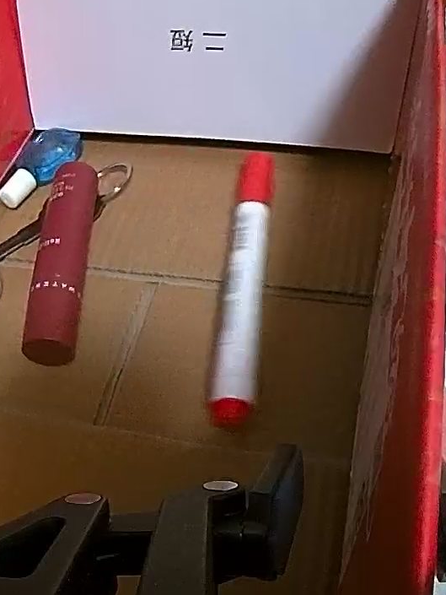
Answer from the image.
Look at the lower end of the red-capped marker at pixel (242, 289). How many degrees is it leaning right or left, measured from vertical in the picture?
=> left by 6 degrees
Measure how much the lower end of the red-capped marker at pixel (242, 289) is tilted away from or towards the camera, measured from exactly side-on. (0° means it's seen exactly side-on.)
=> towards by 41 degrees
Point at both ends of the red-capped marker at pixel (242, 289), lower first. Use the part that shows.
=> (229, 428) and (260, 152)
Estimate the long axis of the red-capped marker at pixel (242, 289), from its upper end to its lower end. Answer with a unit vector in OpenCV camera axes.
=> x=-0.10, y=0.78, z=-0.62
